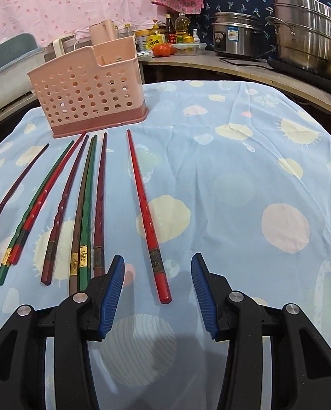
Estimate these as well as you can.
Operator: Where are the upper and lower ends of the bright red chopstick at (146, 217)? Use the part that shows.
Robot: (128, 129) and (166, 304)
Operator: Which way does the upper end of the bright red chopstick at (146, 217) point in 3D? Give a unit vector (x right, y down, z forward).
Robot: x=-0.23, y=-0.72, z=0.65
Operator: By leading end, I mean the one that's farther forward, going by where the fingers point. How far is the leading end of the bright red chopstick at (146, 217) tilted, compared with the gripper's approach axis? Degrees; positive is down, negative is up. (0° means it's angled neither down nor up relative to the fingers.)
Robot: -35
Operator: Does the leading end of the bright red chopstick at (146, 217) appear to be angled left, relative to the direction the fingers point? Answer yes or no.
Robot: Yes
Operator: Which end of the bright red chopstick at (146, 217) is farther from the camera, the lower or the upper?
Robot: The upper end
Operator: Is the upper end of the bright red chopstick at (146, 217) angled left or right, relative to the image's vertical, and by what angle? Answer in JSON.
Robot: {"direction": "left", "degrees": 12}
